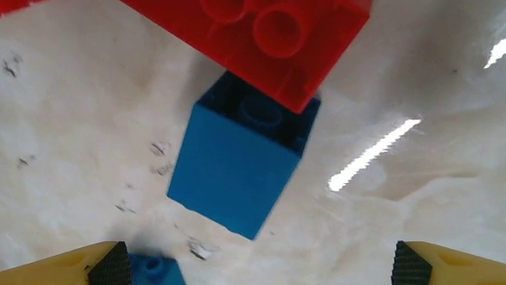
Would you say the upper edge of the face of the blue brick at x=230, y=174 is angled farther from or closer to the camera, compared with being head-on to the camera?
Closer.
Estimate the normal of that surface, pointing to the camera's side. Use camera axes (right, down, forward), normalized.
(-0.30, 0.54, -0.79)
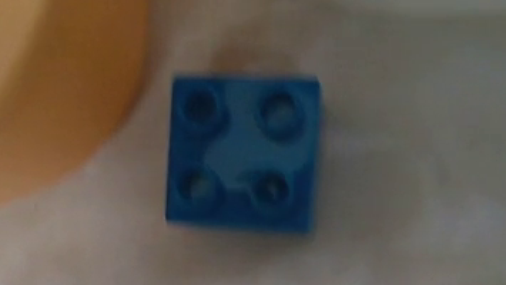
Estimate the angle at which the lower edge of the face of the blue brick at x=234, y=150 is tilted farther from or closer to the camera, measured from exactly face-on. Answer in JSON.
{"direction": "closer", "degrees": 10}
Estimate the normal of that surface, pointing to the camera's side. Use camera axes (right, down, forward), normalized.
(-0.15, -0.18, -0.97)
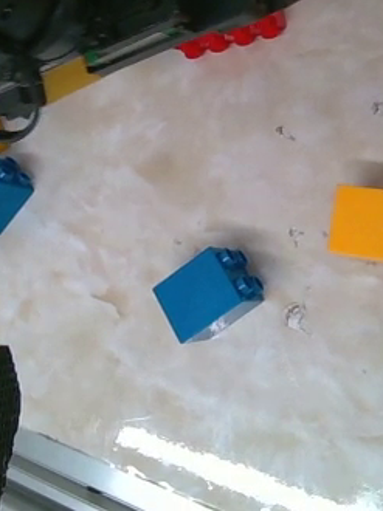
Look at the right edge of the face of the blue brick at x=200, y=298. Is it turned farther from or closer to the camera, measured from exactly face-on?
Closer.
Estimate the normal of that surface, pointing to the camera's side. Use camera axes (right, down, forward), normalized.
(-0.45, -0.05, -0.89)
